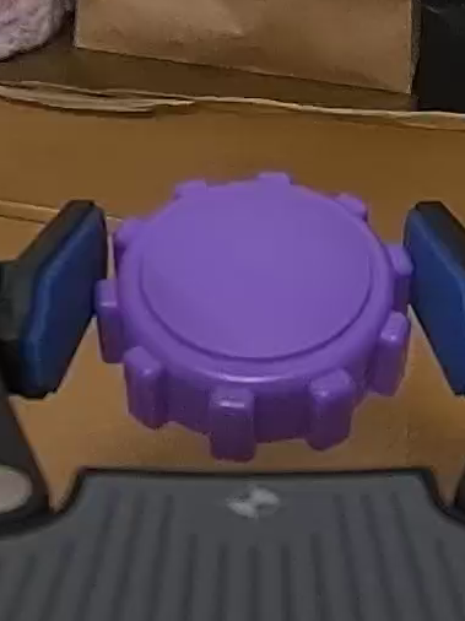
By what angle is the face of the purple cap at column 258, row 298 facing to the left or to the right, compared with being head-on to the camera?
to the left by 2°
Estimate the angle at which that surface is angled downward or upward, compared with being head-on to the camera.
upward by 39°
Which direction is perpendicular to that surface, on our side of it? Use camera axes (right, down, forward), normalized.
[-0.05, -0.62, -0.78]
